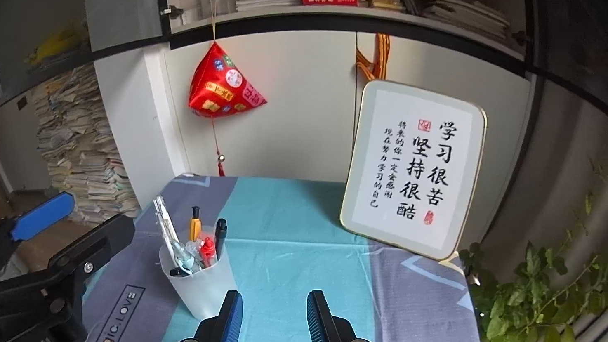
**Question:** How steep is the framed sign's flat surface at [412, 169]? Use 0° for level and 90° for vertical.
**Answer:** 65 degrees

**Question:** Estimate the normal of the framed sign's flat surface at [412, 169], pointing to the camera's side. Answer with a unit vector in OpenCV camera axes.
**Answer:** x=-0.39, y=0.03, z=-0.92

